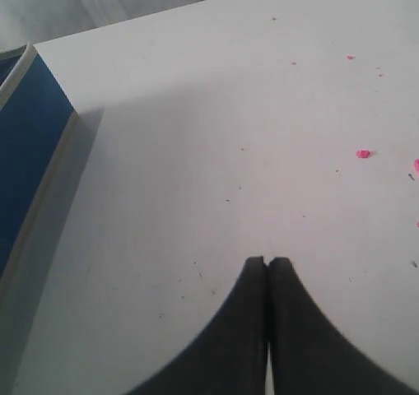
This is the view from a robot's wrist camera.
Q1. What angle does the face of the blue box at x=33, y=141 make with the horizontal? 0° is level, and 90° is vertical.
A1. 88 deg.

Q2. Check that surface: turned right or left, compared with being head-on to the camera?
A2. Right.

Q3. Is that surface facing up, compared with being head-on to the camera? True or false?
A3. True.

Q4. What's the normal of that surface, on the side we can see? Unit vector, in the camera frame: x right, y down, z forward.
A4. (0.94, -0.20, -0.28)

